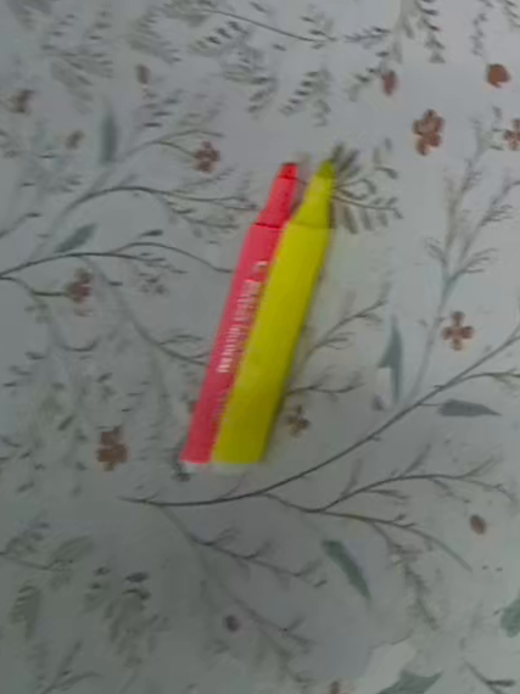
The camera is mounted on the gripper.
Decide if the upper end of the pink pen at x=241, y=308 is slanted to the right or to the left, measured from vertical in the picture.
to the right
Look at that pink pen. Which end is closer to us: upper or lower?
the upper end
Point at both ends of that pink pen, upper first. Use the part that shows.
x=288, y=163 and x=189, y=466
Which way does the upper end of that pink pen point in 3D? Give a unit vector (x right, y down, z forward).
[0.19, -0.96, -0.21]
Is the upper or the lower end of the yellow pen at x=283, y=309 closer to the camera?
the upper end
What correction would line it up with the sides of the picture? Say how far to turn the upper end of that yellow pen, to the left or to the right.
turn it 17 deg to the left
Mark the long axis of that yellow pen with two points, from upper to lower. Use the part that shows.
x=326, y=164 and x=236, y=467
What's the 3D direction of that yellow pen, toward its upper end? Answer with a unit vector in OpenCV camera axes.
[0.17, -0.95, -0.27]
